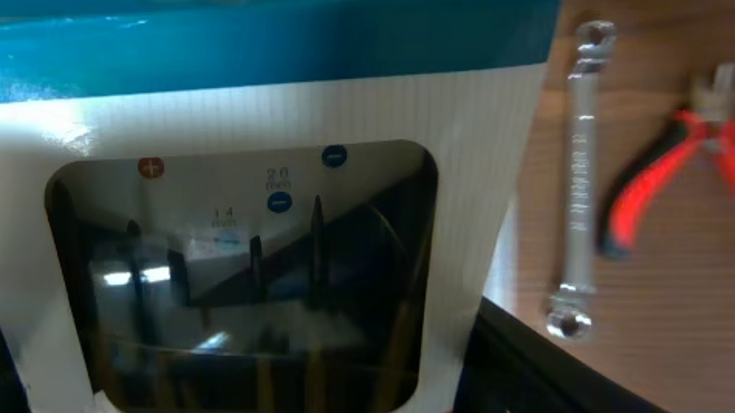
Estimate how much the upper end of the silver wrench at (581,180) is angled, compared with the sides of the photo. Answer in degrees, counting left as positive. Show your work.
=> Ends: upper (586,22); lower (575,341)
Result: -2
